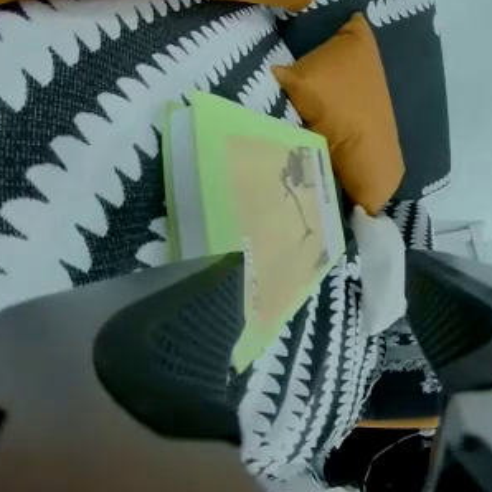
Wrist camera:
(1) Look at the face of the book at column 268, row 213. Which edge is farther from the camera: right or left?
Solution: The right edge.
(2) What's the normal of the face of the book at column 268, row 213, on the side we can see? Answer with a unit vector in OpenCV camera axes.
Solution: x=0.78, y=-0.02, z=-0.63
